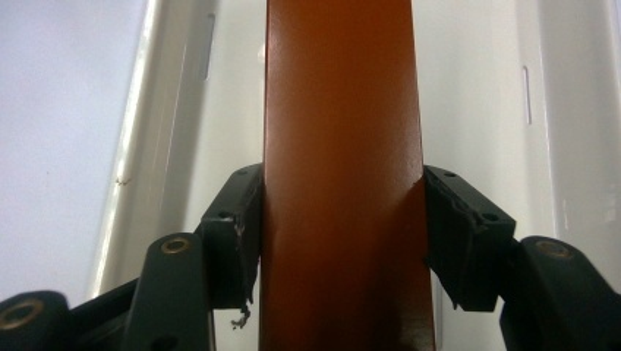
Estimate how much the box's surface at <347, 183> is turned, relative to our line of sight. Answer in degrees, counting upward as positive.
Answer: 9
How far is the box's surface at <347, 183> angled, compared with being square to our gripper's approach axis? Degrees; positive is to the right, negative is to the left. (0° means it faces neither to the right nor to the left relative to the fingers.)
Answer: 1
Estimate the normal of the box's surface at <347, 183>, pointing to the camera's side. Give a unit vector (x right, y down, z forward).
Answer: x=0.03, y=-0.17, z=-0.98
